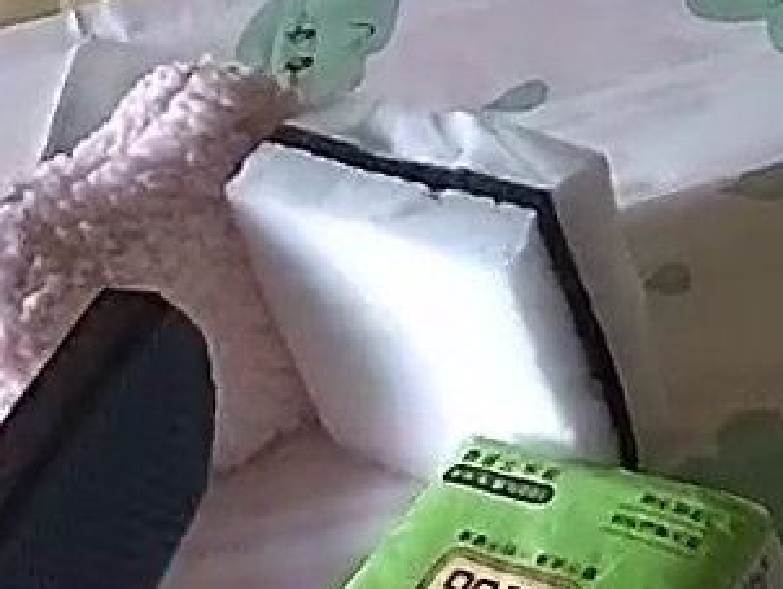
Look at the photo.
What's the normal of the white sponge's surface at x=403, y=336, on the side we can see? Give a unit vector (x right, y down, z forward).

x=-0.57, y=0.62, z=-0.54

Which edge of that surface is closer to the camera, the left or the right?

right

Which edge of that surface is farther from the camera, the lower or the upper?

lower

